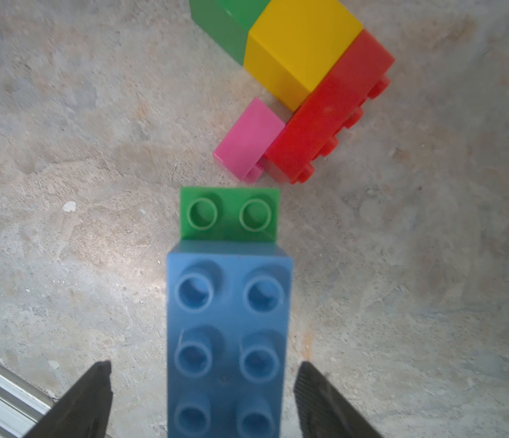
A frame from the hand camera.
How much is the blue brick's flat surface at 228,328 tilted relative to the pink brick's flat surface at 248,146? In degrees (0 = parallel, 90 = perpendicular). 5°
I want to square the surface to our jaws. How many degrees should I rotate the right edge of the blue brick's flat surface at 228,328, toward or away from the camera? turn it 3° away from the camera
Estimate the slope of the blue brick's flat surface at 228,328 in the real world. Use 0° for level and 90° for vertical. 3°
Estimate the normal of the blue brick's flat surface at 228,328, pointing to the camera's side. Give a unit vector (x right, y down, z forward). x=0.14, y=0.05, z=-0.99
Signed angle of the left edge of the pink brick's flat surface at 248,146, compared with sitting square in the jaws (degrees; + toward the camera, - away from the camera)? -7
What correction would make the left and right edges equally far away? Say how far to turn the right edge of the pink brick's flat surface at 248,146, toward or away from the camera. turn it 3° toward the camera
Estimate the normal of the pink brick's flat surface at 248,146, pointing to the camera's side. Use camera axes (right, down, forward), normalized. x=0.09, y=0.13, z=-0.99
